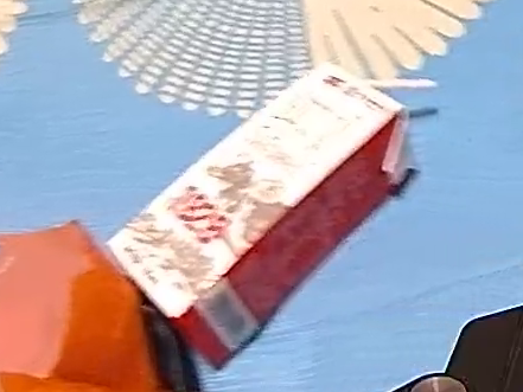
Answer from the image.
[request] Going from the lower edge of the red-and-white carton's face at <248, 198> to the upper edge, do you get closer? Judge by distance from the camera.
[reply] no
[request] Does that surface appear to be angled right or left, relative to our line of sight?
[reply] left
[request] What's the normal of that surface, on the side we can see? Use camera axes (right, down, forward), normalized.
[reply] (-0.28, -0.60, -0.75)
